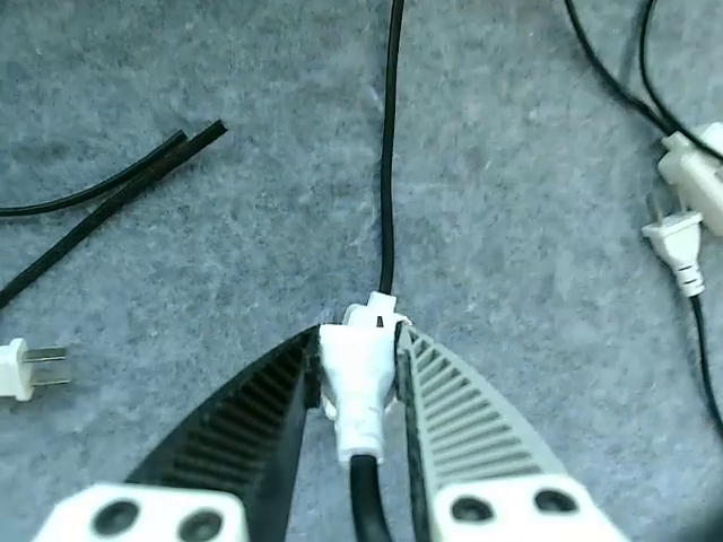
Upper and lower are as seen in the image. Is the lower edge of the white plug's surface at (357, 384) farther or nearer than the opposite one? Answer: nearer
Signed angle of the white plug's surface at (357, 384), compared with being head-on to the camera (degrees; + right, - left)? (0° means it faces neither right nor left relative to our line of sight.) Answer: 2
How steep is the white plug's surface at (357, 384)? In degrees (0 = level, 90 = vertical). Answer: 52 deg
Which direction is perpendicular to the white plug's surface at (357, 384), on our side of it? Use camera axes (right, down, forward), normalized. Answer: [0.04, -0.73, -0.68]
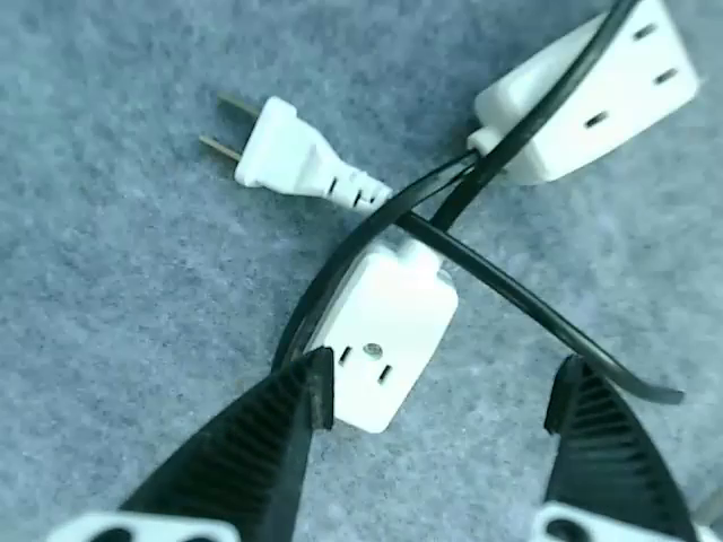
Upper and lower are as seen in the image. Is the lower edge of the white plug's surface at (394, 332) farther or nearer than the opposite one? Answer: farther
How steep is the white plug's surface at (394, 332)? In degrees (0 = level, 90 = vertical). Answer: 4 deg
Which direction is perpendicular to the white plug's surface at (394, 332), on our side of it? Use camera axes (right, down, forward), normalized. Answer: [0.00, 0.28, -0.96]
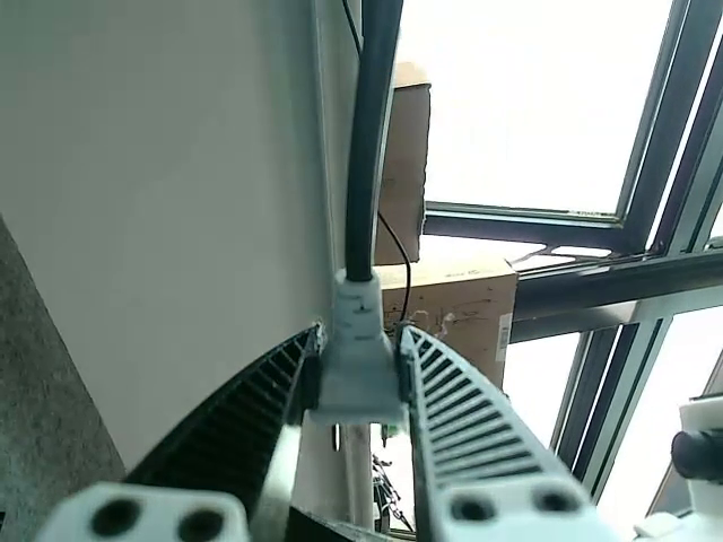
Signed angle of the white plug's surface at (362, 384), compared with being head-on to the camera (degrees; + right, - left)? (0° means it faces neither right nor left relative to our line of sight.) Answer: -1
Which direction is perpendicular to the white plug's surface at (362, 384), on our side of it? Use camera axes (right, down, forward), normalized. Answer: [-0.02, -0.29, -0.96]
